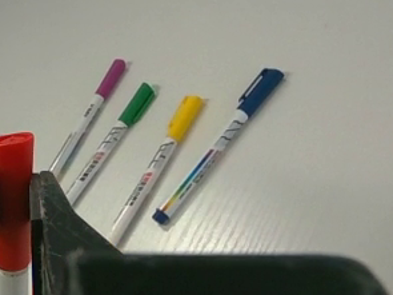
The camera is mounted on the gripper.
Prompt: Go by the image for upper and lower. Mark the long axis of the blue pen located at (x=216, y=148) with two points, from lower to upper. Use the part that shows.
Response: (x=159, y=223) and (x=277, y=69)

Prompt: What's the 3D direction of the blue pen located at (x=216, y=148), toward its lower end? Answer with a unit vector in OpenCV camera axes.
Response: [-0.58, 0.77, -0.28]

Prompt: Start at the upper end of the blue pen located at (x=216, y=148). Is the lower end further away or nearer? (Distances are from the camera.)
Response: nearer

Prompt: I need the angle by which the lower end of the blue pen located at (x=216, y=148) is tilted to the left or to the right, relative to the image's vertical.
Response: 37 degrees left

